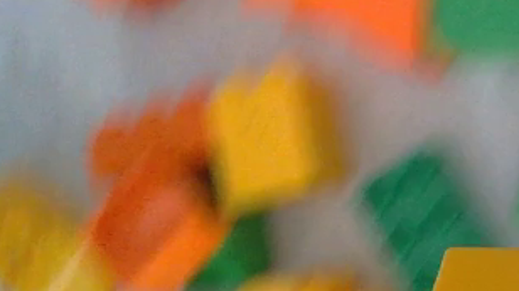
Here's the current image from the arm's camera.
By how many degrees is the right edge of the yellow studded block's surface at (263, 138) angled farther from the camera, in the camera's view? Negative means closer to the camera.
-31
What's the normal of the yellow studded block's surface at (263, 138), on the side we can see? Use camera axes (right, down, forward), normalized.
(-0.52, -0.04, -0.86)
